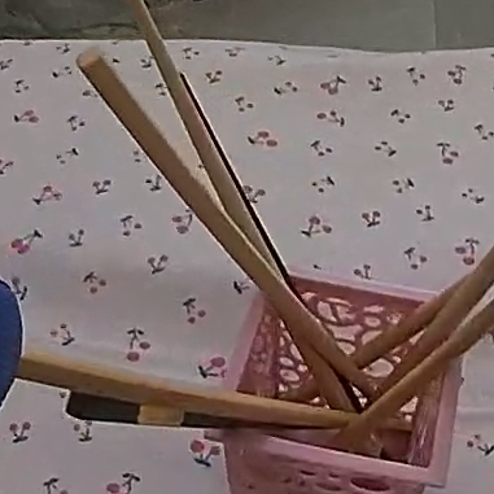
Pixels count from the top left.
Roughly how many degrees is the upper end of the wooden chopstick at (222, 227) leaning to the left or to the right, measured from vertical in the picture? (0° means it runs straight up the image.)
Left by 39 degrees
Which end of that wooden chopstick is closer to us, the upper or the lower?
Upper
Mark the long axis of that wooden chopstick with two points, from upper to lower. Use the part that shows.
(85, 51) and (366, 397)
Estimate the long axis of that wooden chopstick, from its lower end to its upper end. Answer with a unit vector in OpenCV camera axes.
(-0.43, -0.54, -0.72)
